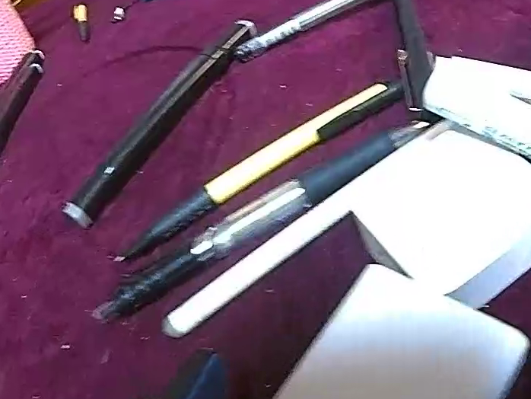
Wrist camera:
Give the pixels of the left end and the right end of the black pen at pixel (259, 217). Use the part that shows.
(97, 321) and (427, 120)

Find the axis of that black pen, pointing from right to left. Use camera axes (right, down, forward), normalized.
(-0.86, 0.51, 0.04)

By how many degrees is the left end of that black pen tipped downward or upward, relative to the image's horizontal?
Down by 31°.

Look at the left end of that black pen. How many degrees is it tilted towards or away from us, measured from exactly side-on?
Away by 5°.

